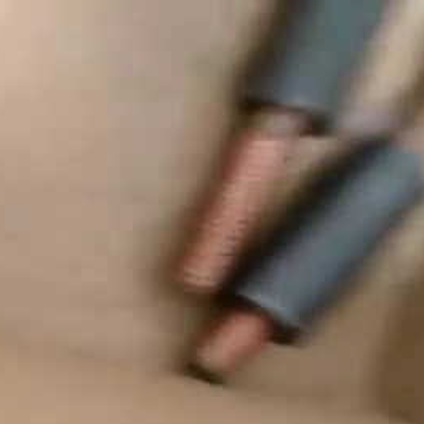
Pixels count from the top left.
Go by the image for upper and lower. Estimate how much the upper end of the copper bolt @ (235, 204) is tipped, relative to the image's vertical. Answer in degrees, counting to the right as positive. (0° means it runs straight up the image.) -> 26
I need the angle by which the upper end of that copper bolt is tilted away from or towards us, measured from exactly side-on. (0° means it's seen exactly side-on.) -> 5° away
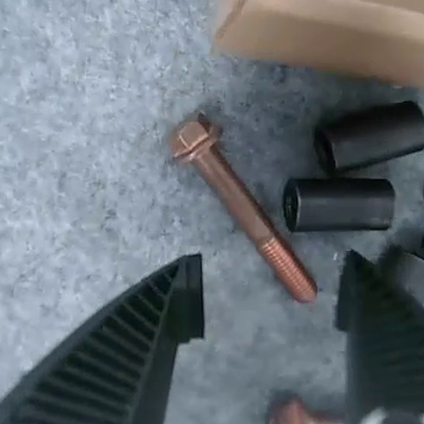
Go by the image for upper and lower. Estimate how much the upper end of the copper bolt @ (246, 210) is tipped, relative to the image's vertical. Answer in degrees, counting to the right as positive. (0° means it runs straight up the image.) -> -37
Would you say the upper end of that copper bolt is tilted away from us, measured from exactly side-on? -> no
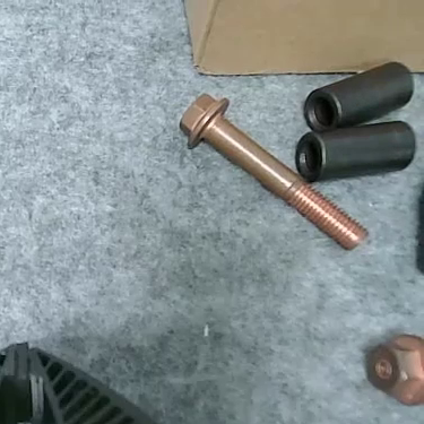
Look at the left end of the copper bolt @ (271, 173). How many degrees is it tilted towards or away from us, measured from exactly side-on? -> 4° away
